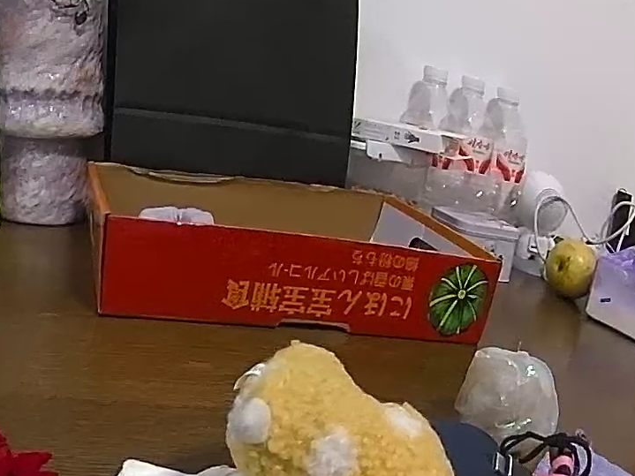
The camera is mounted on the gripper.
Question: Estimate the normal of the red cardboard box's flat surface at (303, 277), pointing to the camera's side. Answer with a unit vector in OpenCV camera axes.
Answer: (0.35, 0.31, -0.89)

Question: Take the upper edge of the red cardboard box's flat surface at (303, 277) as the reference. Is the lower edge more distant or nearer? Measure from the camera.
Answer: More distant

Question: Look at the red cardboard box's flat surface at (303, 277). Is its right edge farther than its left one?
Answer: Yes

